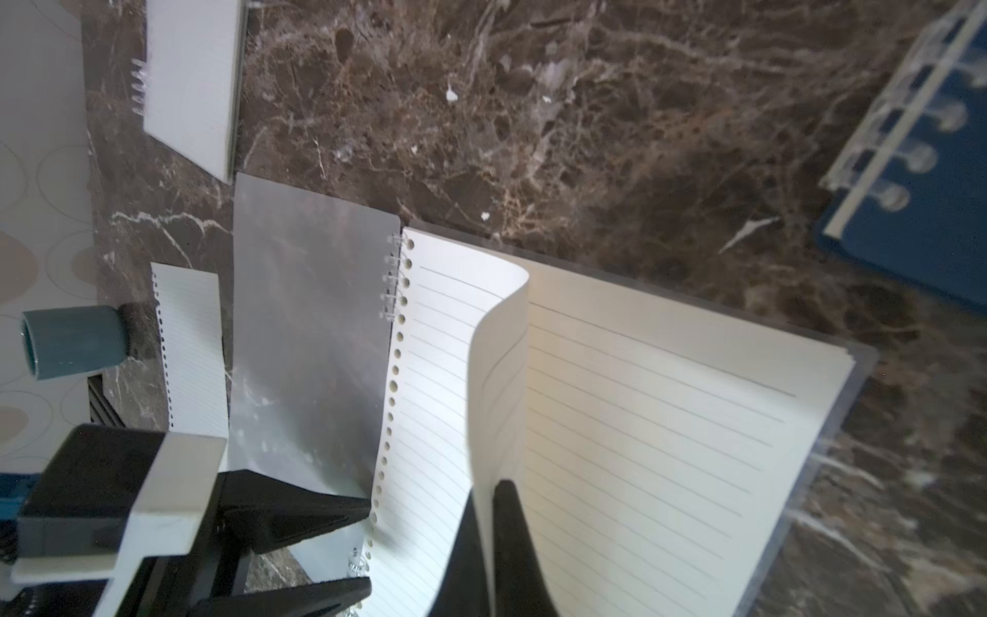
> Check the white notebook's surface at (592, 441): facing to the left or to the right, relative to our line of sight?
left
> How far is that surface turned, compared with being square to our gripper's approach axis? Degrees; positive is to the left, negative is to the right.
31
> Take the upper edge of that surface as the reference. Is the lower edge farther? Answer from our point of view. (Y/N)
Y
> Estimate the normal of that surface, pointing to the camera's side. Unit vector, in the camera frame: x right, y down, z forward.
[-0.49, 0.12, -0.86]
